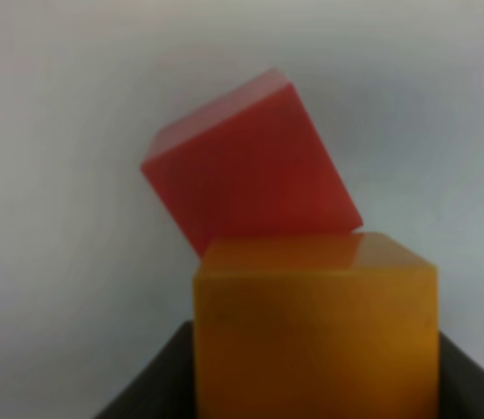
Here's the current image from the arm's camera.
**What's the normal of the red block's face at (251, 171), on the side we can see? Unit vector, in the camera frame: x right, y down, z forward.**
[0.08, 0.36, -0.93]

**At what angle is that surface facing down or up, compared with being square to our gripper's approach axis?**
up by 1 degree

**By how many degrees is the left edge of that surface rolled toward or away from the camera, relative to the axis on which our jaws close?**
toward the camera by 8 degrees

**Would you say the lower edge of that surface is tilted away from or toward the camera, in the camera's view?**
away from the camera

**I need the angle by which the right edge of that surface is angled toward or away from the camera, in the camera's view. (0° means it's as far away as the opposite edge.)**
away from the camera by 6 degrees

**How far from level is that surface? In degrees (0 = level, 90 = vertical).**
3 degrees

